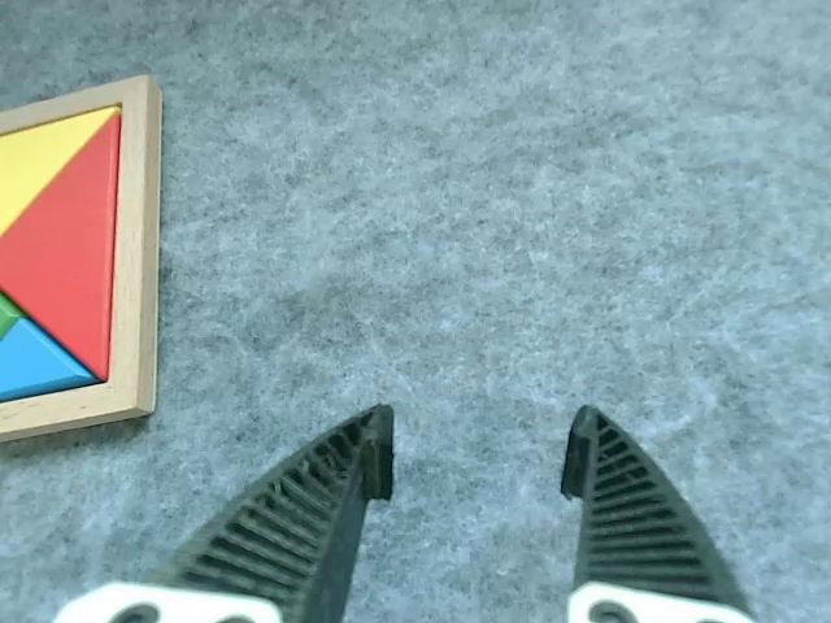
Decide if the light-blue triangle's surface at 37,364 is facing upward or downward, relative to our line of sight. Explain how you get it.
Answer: Normal (right, down, forward): [-0.19, -0.32, -0.93]
Result: Up
